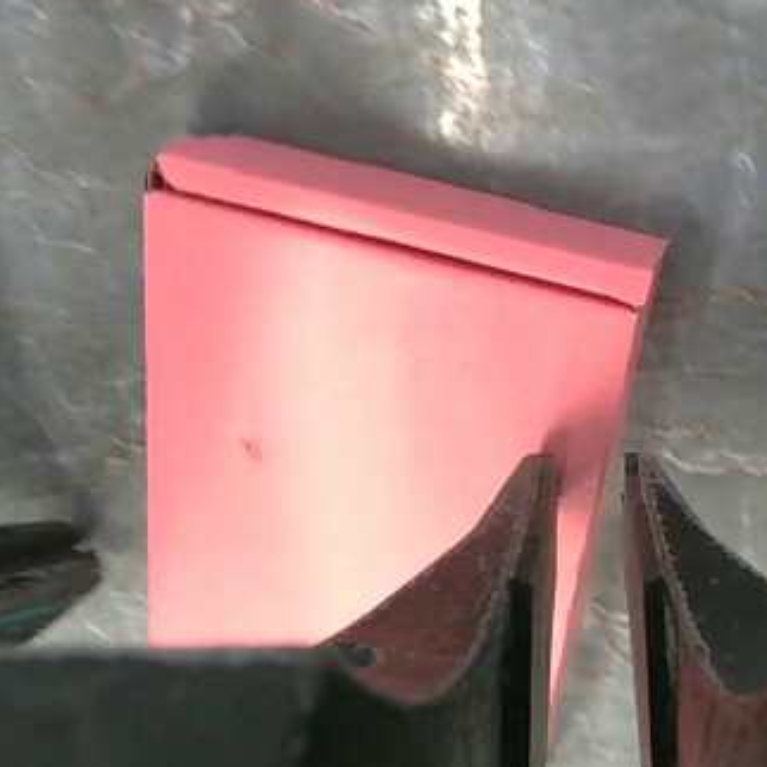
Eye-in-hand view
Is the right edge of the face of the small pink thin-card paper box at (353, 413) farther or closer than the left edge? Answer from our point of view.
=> closer
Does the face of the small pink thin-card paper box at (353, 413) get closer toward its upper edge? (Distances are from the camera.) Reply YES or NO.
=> YES
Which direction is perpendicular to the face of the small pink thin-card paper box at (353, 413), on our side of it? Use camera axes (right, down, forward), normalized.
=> x=-0.39, y=0.39, z=-0.83
